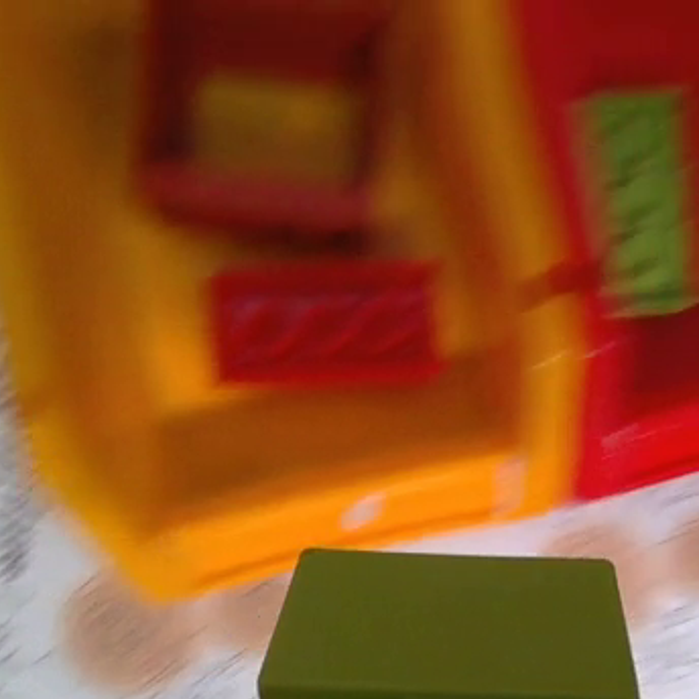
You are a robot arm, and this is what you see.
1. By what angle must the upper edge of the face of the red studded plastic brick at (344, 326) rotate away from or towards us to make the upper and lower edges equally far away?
turn it 1° away from us
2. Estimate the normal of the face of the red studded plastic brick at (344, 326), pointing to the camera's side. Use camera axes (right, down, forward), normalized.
(0.01, 0.04, -1.00)
